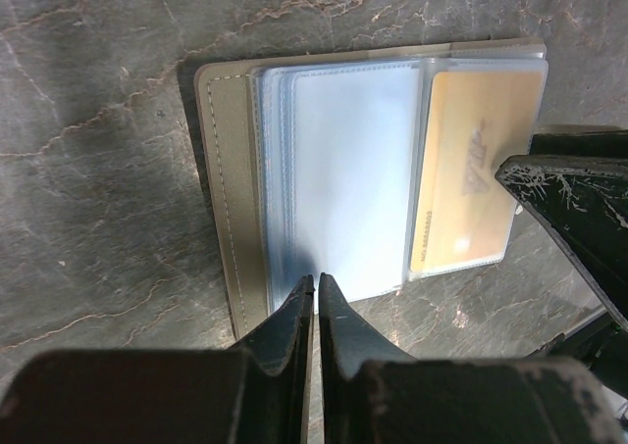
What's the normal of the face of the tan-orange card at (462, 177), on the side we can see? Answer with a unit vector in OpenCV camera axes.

[0.34, 0.38, -0.86]

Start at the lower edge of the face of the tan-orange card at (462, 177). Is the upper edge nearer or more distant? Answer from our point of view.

nearer

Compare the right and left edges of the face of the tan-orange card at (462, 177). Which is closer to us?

the left edge

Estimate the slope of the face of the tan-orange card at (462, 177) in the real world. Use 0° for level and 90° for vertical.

12 deg

